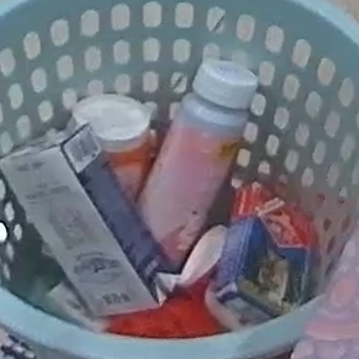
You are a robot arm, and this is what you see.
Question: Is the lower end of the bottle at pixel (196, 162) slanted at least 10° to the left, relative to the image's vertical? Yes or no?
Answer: Yes.

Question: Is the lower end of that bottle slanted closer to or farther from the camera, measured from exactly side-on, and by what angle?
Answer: 22° farther.

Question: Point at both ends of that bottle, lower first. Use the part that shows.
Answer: (155, 260) and (234, 62)

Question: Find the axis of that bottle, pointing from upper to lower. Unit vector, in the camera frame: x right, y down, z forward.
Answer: x=-0.32, y=0.86, z=0.40

